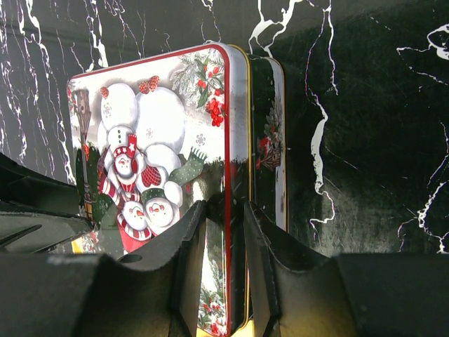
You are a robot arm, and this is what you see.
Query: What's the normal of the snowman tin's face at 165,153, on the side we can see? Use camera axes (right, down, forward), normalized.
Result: (-0.60, 0.13, -0.79)
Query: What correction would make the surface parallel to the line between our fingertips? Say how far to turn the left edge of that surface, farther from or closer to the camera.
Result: turn it 36 deg closer to the camera
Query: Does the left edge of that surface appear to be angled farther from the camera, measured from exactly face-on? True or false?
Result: true
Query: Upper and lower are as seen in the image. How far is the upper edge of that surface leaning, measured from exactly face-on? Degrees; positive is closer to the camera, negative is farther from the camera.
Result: 8
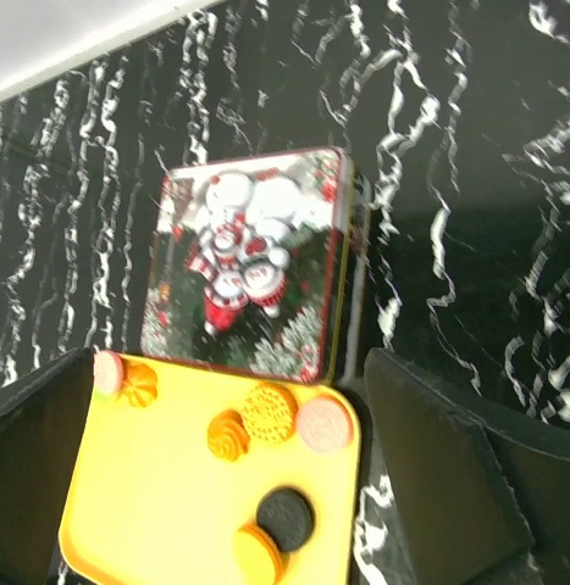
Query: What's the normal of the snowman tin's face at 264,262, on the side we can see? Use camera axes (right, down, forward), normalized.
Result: (-0.46, -0.16, -0.87)
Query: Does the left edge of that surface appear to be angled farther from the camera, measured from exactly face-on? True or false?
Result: true
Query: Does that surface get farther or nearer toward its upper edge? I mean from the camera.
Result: farther
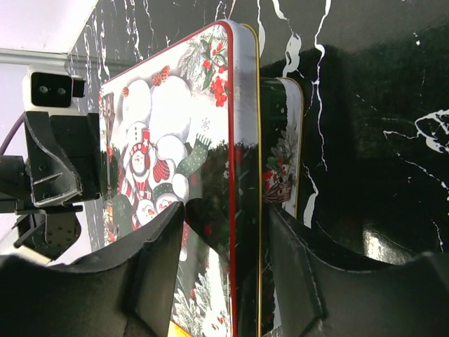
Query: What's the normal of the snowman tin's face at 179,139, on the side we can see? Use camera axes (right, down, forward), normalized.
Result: (-0.74, 0.05, -0.67)
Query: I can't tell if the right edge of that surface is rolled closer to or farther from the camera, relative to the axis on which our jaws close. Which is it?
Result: closer
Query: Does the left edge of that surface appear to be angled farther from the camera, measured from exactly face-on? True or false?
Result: true
